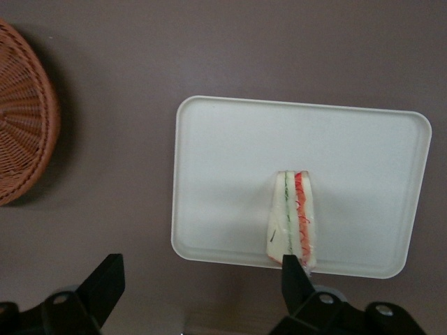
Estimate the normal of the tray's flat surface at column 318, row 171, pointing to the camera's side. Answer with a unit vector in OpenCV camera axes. [-0.07, 0.15, -0.99]
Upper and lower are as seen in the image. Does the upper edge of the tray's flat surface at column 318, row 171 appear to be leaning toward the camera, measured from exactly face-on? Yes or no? Yes.
